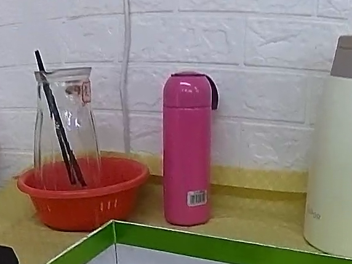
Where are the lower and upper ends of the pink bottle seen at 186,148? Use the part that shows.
185,225 and 188,72

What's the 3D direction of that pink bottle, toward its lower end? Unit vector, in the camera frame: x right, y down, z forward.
(-0.01, 0.99, 0.13)

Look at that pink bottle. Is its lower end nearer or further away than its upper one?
Further away.

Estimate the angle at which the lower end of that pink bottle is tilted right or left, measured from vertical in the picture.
1 deg left.

